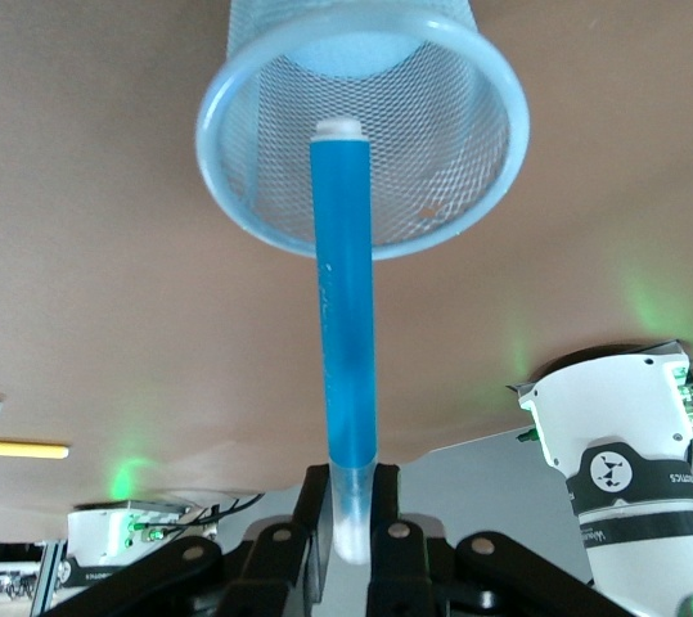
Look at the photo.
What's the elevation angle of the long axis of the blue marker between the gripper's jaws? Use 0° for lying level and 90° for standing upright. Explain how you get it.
Ends: upper (x=339, y=118); lower (x=354, y=564)
Axis, lower to upper (right, down, forward): [-0.03, -0.94, -0.35]
Up: [0.04, 0.87, -0.49]
Result: 40°
